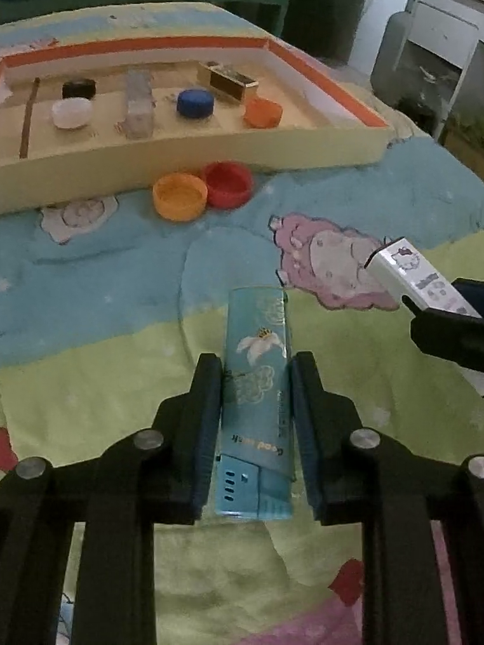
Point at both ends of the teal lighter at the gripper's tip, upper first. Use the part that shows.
column 255, row 286 and column 258, row 519

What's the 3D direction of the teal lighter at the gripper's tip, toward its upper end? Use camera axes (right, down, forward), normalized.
[0.01, -0.89, 0.45]

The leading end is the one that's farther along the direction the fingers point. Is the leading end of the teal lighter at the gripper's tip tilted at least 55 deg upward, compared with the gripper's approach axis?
nope

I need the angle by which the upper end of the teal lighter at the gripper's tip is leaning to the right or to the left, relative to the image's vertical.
1 deg left

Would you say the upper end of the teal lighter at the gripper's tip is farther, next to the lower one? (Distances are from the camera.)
yep

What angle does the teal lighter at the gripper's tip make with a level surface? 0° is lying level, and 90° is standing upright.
7 deg

